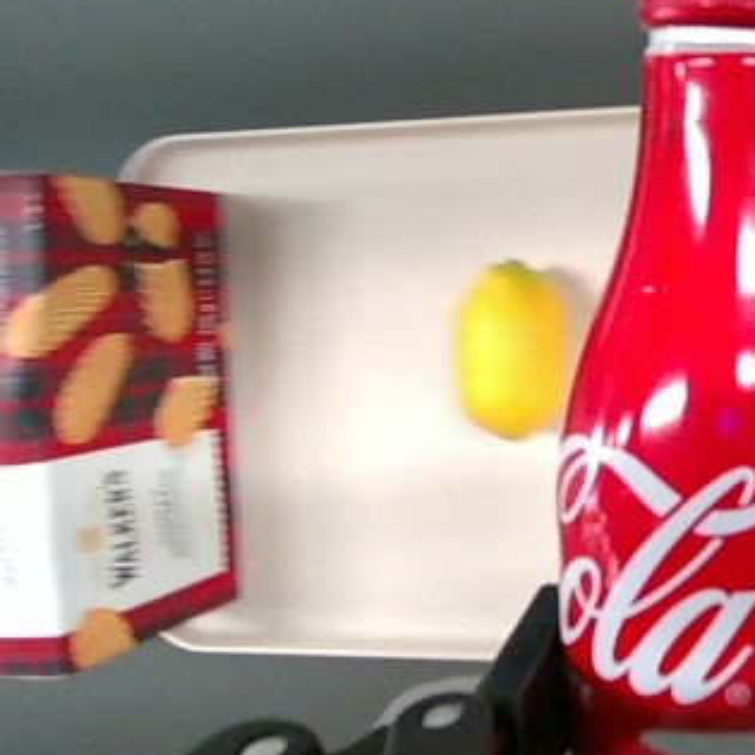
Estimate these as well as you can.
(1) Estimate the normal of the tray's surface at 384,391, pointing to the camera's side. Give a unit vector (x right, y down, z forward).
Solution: [-0.51, 0.07, -0.86]
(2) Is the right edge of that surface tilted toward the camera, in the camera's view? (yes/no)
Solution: yes
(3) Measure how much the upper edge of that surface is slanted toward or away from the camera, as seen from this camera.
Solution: 5 degrees toward
